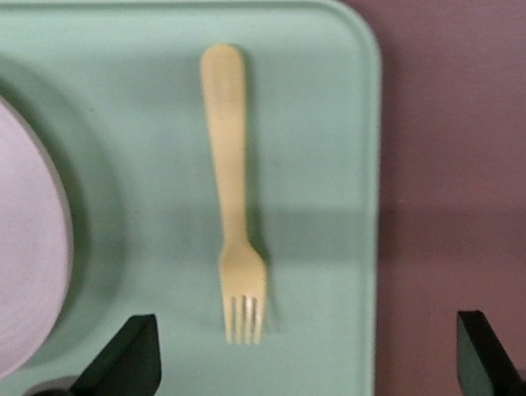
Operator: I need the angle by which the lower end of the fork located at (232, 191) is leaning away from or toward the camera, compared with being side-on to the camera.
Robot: Away from the camera by 17°
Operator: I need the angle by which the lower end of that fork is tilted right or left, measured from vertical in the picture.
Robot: Right by 5°
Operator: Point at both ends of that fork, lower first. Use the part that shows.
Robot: (246, 344) and (220, 45)
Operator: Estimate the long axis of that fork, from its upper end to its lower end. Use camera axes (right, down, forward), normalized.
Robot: [0.08, 0.95, 0.29]
